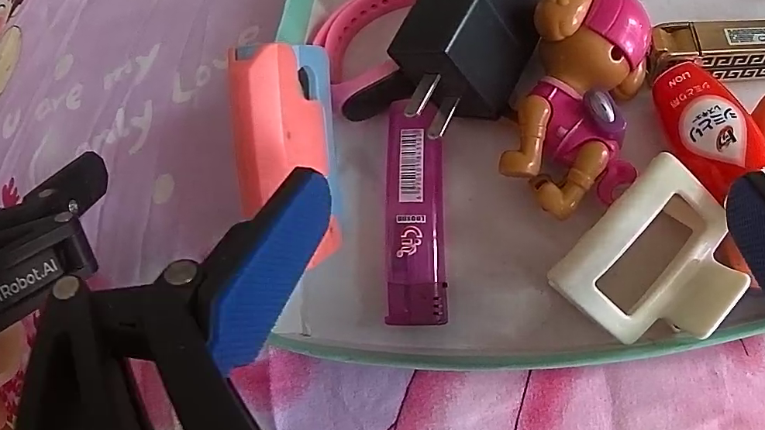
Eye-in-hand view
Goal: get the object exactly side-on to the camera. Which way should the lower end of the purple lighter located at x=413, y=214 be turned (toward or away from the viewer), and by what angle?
turn it 10° away from the viewer
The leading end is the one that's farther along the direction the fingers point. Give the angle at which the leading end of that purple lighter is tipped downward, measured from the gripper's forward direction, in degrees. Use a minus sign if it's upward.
-45
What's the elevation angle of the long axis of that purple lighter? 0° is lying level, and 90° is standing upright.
3°
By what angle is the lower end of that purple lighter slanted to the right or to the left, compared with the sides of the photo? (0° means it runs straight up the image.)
2° right
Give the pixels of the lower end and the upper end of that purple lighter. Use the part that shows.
x=420, y=326 and x=412, y=101
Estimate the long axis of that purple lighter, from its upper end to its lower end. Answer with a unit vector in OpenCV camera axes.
[-0.01, 0.99, -0.16]
